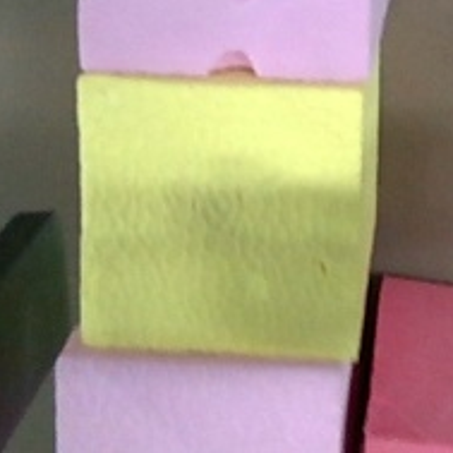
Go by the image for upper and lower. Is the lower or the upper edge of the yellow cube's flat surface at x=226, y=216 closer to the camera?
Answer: The upper edge.
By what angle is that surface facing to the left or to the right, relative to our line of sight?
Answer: To the left by 13 degrees.
